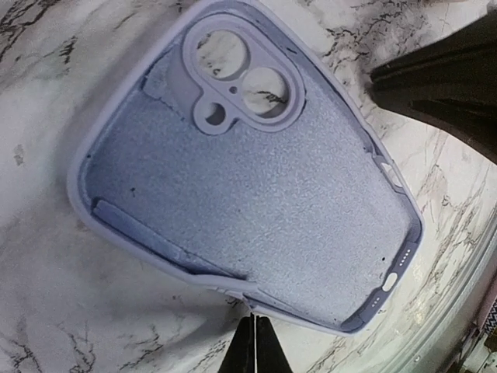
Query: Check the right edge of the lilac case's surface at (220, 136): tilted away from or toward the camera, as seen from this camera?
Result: away from the camera
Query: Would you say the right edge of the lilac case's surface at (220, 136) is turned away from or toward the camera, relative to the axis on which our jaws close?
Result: away from the camera
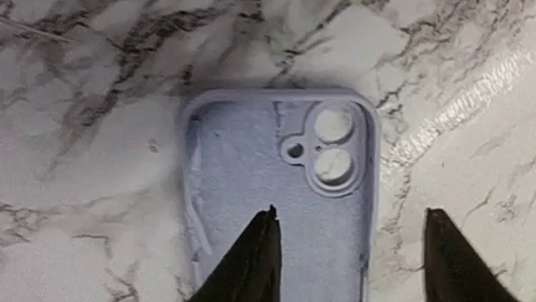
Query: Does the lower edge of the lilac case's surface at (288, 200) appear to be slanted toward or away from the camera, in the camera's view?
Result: away from the camera
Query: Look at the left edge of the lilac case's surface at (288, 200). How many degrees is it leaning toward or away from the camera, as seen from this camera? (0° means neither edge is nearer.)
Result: toward the camera by 8°
